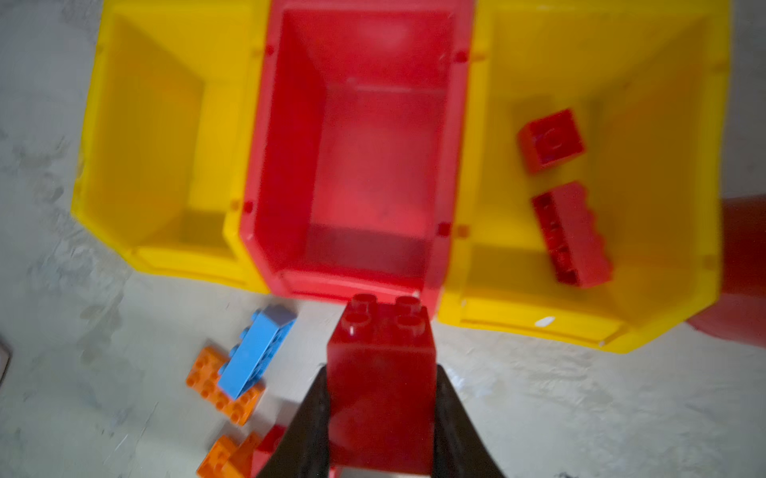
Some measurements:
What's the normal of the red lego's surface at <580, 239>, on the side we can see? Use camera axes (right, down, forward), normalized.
(-0.08, -0.04, -1.00)

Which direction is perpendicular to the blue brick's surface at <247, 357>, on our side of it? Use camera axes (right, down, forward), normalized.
(-0.13, -0.03, -0.99)

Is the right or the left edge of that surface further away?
Left.

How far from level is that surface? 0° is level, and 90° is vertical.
1°.

